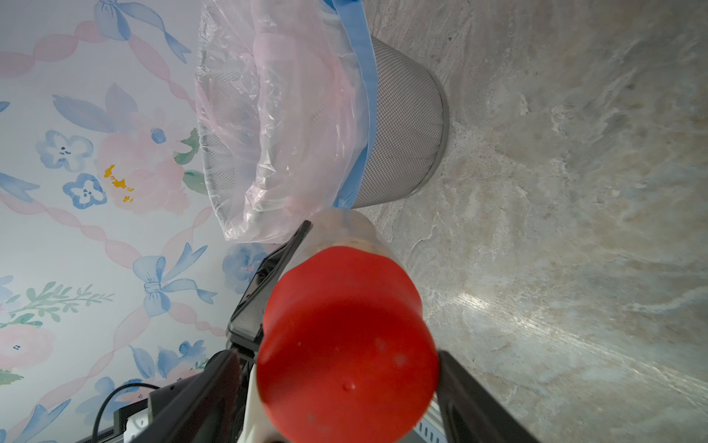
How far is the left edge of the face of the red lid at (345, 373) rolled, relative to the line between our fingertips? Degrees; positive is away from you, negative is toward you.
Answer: -2
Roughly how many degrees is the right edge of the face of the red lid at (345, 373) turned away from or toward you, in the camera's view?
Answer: Away from me by 5 deg.
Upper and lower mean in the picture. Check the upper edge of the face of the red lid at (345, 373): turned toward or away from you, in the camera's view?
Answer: Toward me.
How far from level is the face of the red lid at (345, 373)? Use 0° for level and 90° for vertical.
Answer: 55 deg.
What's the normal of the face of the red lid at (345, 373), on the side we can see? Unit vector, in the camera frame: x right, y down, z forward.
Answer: x=0.10, y=0.18, z=-0.98
